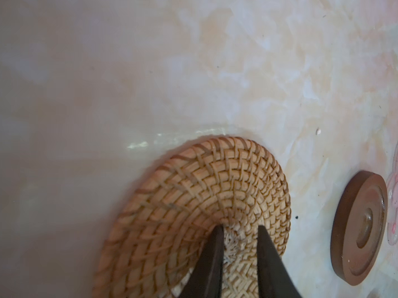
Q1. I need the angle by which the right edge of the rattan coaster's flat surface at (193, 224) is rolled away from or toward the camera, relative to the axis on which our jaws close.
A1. Away from the camera by 36°

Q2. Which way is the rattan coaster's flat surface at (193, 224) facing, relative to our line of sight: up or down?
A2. Down

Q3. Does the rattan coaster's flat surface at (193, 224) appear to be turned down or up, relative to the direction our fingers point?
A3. Up

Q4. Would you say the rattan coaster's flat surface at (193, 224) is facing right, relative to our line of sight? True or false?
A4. True

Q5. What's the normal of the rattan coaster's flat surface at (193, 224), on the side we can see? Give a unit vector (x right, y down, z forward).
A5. (0.40, 0.16, -0.90)

